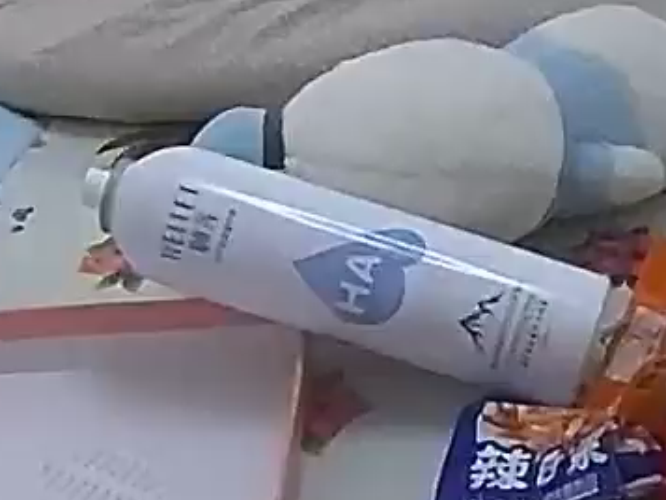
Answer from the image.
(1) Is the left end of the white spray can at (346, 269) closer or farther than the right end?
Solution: farther
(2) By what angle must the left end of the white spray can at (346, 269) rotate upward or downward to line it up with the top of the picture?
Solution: turn it 17 degrees down
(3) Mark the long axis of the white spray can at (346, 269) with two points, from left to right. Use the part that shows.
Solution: (88, 191) and (606, 348)
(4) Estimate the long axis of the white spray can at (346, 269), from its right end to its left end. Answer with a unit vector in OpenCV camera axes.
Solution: [-0.94, -0.29, 0.19]
